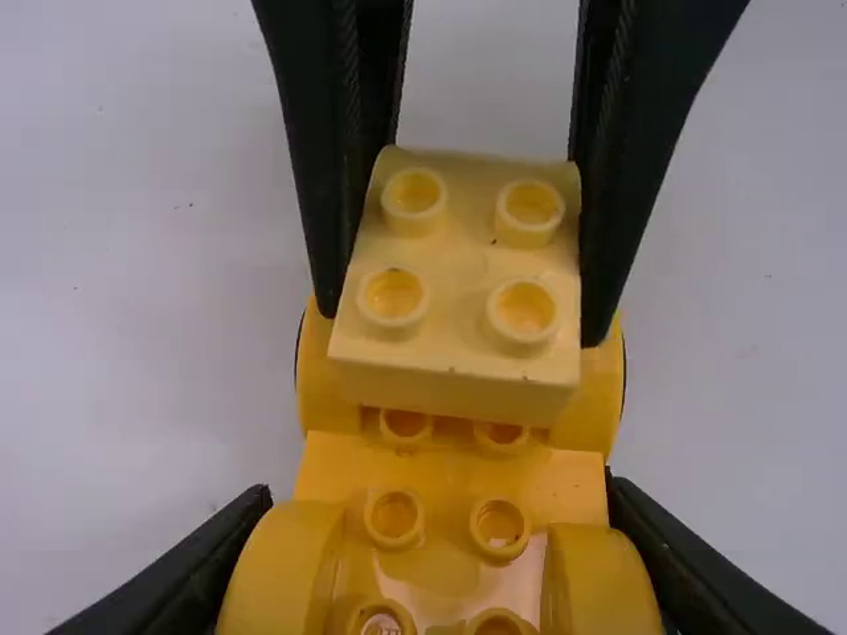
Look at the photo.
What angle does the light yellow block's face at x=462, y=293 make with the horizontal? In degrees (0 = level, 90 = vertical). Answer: 11°
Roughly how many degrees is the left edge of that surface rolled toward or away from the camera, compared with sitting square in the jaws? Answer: away from the camera by 2°
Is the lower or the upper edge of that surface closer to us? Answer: the lower edge
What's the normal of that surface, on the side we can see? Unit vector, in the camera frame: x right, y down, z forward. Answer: [-0.06, -0.39, -0.92]
